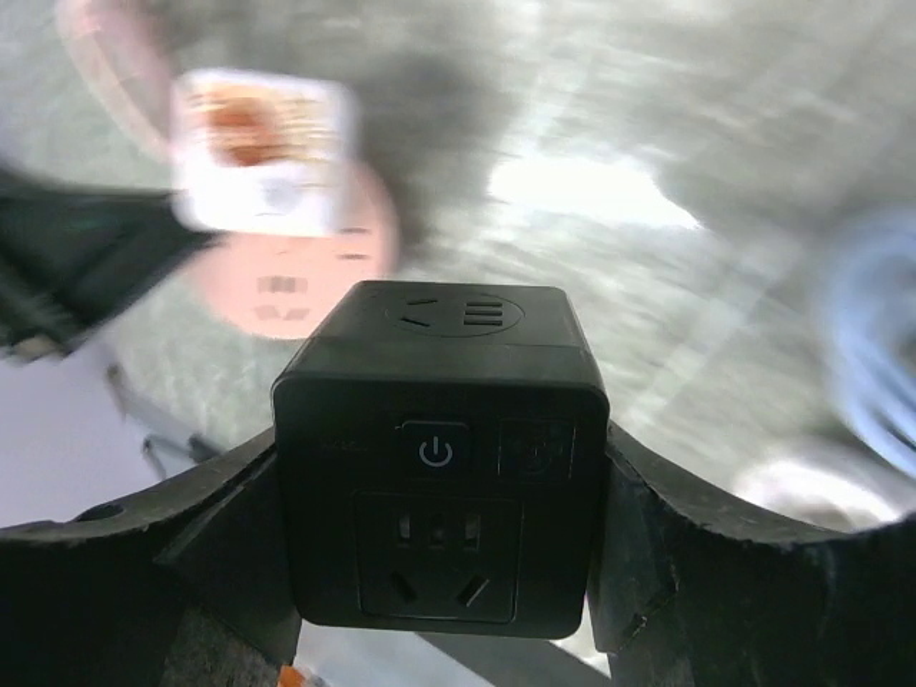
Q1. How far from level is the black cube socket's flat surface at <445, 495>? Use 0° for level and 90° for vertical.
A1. 34°.

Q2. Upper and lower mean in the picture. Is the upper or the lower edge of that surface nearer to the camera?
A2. The upper edge.

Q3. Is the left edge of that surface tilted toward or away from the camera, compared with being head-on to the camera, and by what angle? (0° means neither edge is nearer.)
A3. 7° away from the camera.

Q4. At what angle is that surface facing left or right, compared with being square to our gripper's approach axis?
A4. 4° left.

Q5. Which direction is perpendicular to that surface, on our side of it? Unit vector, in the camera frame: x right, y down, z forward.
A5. [-0.09, 0.31, -0.95]

